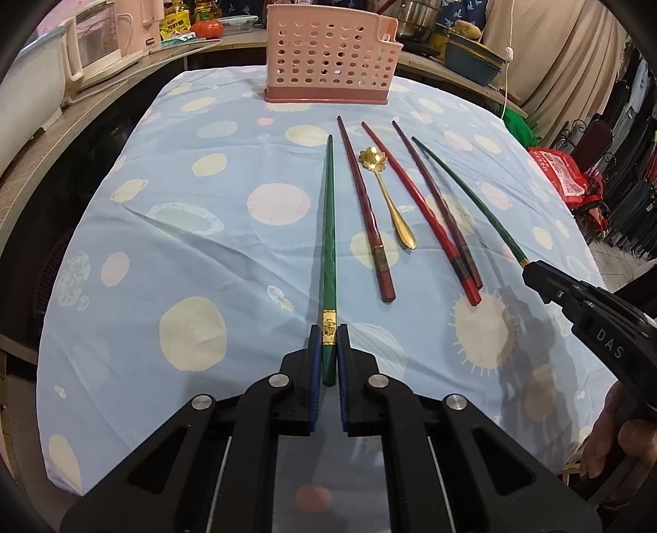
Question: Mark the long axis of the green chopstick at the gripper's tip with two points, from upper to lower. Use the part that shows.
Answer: (329, 135) and (328, 386)

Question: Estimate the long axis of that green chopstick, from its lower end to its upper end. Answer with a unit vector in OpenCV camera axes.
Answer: [0.00, -0.81, 0.59]

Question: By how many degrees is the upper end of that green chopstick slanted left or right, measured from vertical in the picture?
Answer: 0 degrees

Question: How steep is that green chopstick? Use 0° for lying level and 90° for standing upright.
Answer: 6 degrees

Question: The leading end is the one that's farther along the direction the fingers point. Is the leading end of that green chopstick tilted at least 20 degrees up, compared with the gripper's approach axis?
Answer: Yep

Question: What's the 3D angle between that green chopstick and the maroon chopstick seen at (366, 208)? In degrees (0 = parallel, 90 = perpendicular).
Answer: 8 degrees

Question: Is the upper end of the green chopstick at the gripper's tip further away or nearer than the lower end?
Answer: Further away

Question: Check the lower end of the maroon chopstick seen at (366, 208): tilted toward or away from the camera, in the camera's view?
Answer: Toward

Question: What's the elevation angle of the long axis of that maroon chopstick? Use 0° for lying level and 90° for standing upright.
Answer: 1 degree

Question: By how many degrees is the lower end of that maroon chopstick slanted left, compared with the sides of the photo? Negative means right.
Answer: -15

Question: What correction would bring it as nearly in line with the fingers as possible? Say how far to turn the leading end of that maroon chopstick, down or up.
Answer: Turn it 44 degrees down

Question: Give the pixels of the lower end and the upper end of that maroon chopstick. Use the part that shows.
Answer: (389, 302) and (338, 116)

